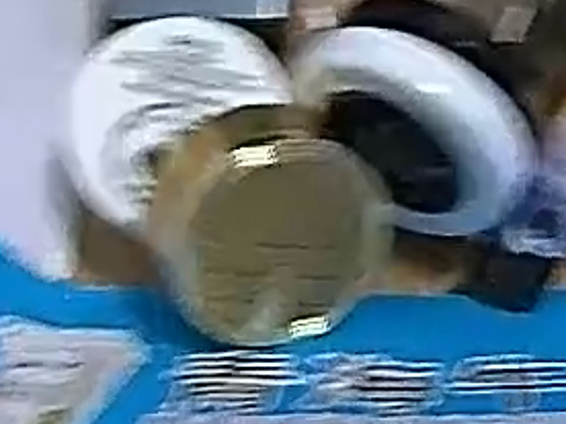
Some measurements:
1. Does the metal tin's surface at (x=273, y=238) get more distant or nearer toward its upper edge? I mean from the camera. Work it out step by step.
Normal (right, down, forward): (0.39, 0.36, -0.85)
Result: Nearer
